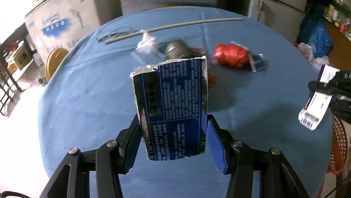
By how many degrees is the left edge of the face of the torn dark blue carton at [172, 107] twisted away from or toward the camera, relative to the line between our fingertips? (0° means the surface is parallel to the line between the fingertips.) 5° toward
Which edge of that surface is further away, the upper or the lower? Lower
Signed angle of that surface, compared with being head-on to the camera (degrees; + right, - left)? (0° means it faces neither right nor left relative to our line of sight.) 6
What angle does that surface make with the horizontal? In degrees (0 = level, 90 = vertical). 55°
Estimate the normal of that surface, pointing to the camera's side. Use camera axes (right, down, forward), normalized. x=0.12, y=0.30, z=-0.95
